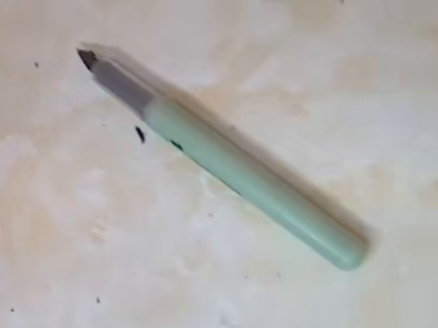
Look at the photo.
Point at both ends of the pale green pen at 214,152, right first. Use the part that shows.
362,260 and 77,52

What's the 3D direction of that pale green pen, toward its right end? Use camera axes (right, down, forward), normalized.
x=0.76, y=0.54, z=-0.35

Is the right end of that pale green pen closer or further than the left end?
Closer.

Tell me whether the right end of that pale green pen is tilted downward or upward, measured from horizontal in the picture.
Down.

